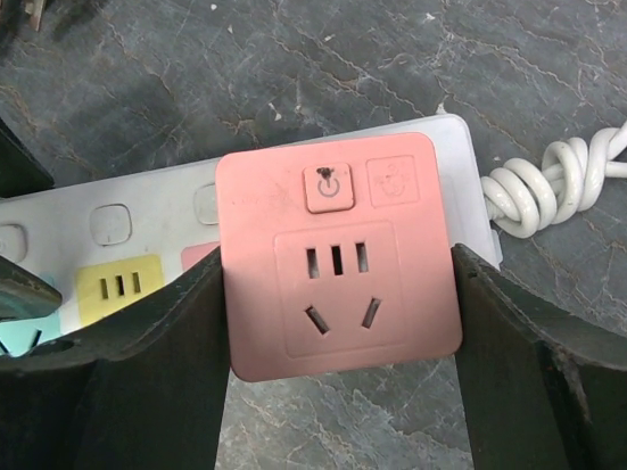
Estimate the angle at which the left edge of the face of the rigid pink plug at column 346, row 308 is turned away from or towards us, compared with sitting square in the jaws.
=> towards by 3 degrees
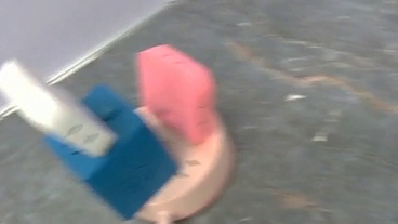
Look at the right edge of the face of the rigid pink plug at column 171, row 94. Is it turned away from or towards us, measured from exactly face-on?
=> towards
